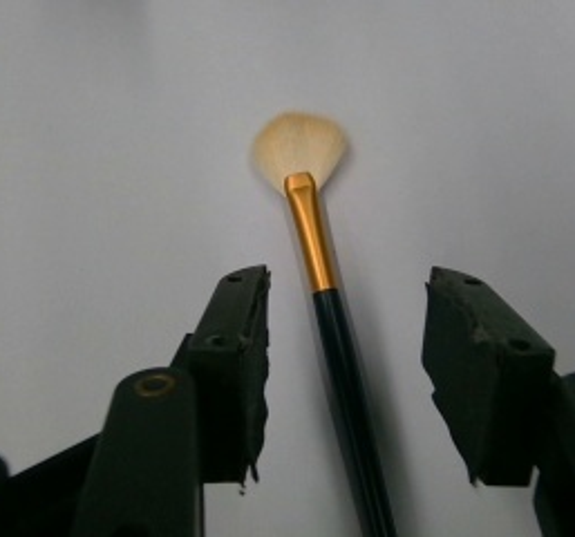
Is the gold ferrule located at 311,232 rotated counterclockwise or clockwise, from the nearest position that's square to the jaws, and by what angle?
15° counterclockwise

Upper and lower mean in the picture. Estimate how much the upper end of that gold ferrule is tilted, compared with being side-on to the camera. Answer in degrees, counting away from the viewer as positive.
15

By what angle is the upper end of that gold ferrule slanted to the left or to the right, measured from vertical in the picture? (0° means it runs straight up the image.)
13° to the left

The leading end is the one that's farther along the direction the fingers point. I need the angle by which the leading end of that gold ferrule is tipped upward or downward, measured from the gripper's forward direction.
60° upward

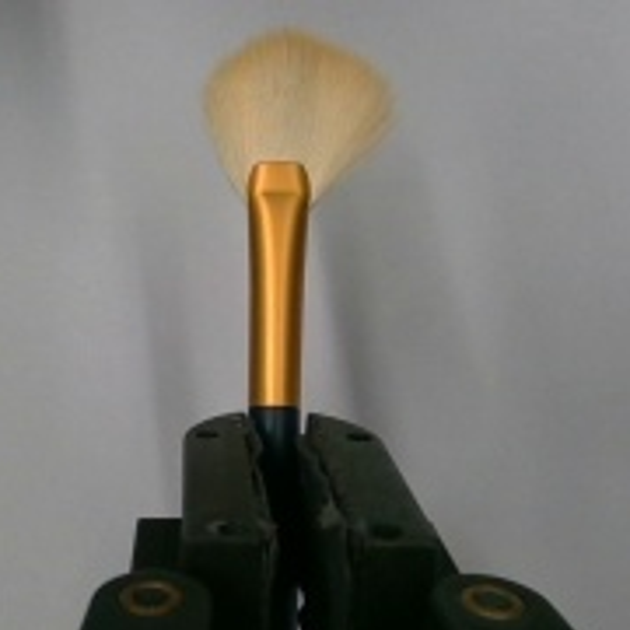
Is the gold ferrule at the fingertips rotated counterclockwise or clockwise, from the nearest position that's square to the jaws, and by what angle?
1° counterclockwise

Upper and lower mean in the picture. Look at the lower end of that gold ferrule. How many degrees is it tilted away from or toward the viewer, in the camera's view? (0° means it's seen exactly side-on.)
7° toward the viewer

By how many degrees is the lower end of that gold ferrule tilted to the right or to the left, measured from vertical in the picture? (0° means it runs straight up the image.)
1° to the right

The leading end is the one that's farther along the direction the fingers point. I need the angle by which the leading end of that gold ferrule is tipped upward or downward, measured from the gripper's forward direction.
75° upward

